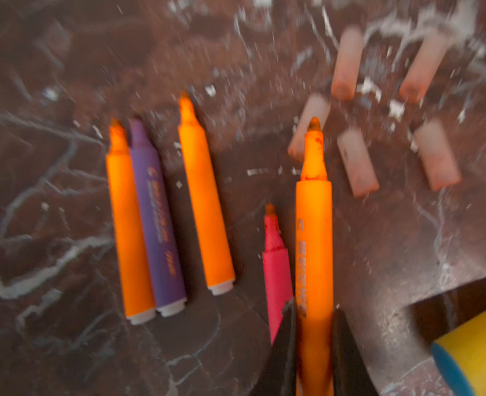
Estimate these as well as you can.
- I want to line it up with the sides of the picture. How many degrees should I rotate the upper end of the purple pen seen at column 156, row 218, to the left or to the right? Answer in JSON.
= {"turn": "right", "degrees": 11}
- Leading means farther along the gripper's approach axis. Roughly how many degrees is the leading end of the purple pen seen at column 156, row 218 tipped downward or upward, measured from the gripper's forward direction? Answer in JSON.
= {"direction": "up", "degrees": 55}
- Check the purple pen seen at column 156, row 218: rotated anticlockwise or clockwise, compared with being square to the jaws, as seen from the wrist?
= anticlockwise
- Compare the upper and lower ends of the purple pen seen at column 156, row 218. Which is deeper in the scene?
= upper
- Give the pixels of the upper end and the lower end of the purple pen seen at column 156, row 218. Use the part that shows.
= column 137, row 118 and column 174, row 314
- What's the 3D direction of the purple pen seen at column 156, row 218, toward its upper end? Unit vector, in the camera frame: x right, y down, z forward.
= x=-0.24, y=-0.94, z=0.23
